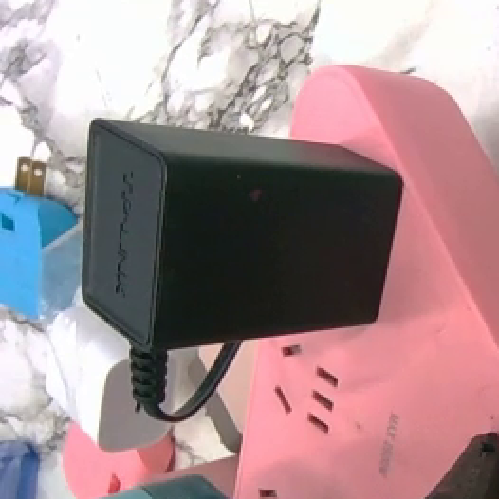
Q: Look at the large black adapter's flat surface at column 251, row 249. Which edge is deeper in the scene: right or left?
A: Right.
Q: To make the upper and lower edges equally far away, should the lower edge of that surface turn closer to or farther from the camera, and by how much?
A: Turn it closer to the camera by 19 degrees.
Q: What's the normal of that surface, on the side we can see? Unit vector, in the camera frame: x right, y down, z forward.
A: [0.49, 0.28, -0.82]
